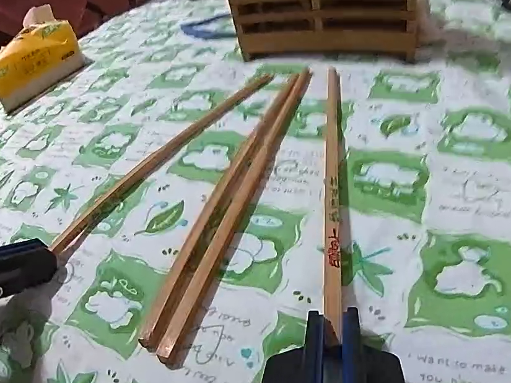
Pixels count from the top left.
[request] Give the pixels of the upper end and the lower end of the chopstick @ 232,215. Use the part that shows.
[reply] 311,71 and 165,363
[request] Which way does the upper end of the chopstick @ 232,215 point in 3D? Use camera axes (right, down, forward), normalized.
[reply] [0.34, -0.69, 0.64]
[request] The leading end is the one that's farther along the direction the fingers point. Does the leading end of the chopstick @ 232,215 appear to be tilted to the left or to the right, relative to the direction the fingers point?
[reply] right
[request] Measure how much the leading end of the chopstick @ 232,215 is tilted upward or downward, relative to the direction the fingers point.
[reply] 35 degrees up
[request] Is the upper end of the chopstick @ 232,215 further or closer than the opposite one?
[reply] further
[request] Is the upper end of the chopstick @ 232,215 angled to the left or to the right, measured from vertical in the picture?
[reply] right
